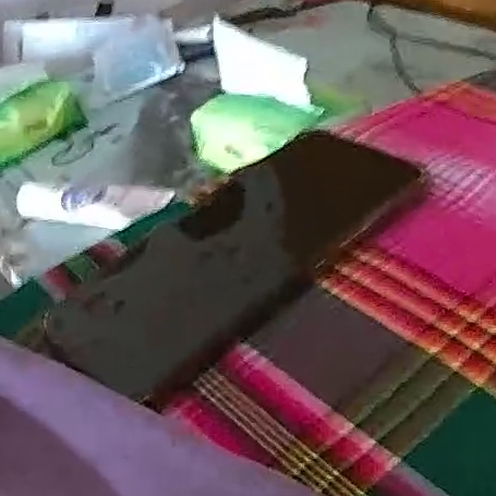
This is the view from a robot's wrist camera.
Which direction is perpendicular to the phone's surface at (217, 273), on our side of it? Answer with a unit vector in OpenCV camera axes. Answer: x=-0.23, y=-0.76, z=-0.61
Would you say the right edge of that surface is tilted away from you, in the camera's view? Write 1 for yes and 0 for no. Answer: 0
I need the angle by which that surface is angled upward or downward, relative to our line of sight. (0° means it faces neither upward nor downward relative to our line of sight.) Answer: 49 degrees up.
